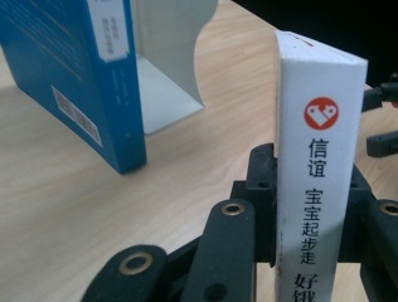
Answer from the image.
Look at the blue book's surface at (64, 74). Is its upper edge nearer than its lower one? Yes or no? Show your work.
Normal (right, down, forward): (-0.71, 0.49, -0.51)
Result: Yes.
